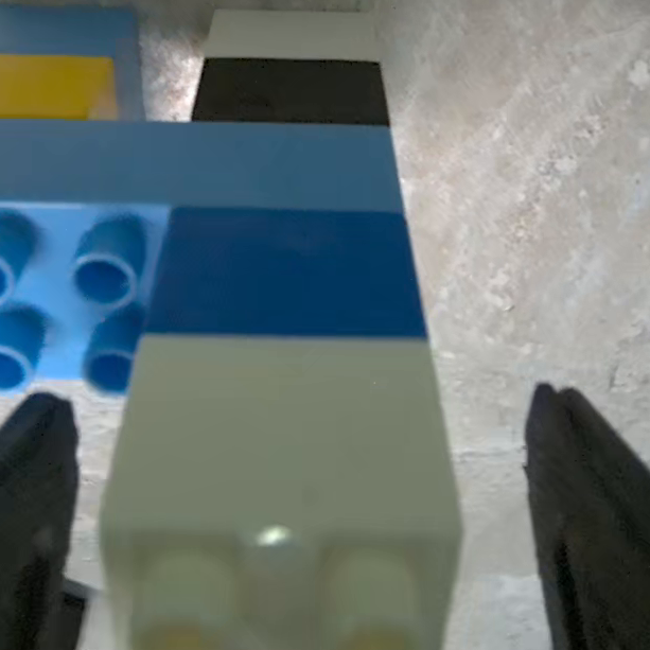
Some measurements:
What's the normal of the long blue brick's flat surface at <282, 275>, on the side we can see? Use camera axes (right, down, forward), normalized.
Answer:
x=0.09, y=-0.63, z=-0.77
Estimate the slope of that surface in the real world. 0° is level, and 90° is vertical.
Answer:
88 degrees.
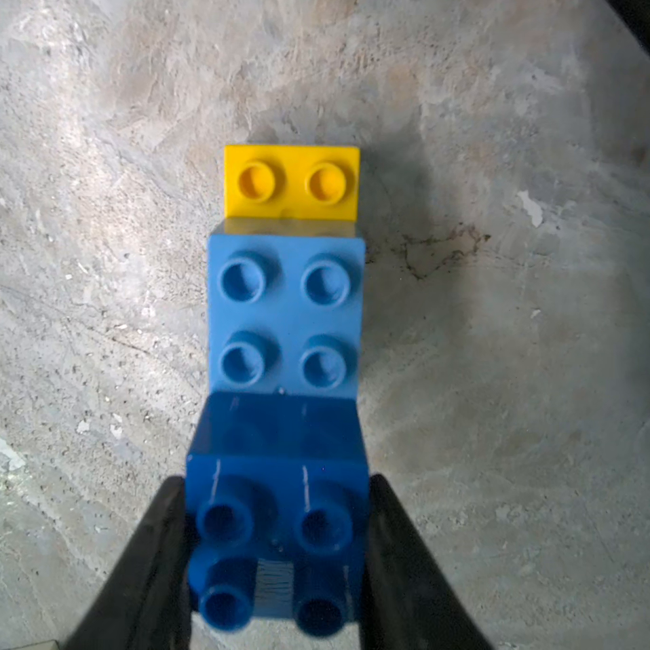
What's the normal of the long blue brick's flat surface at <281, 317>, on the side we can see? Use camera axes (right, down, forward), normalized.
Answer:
x=0.08, y=0.26, z=-0.96
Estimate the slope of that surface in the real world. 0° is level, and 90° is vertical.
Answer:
10 degrees.
